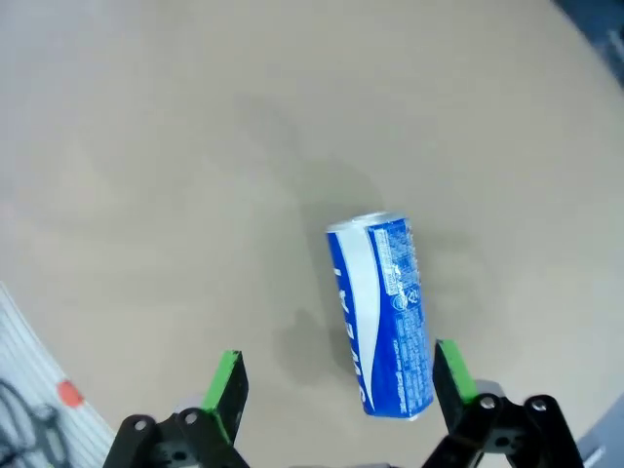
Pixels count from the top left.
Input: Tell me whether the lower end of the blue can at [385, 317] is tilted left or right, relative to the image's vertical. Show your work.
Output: Ends: lower [399, 421]; upper [367, 214]
Result: right
